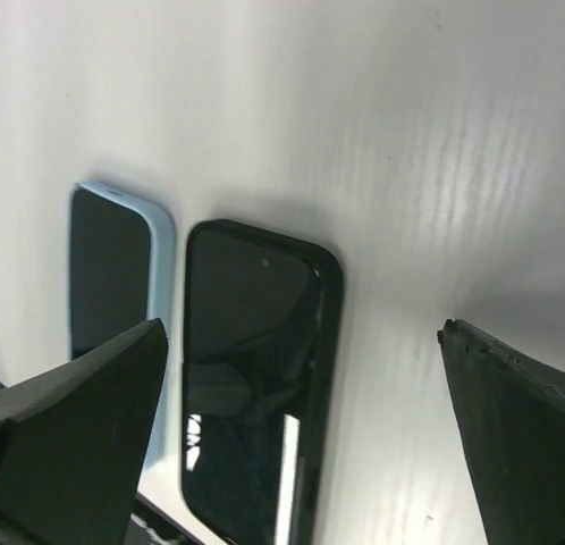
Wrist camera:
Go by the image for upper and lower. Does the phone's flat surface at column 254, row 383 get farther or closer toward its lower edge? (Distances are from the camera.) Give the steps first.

Normal (right, down, forward): x=-0.62, y=0.18, z=-0.76
Result: farther

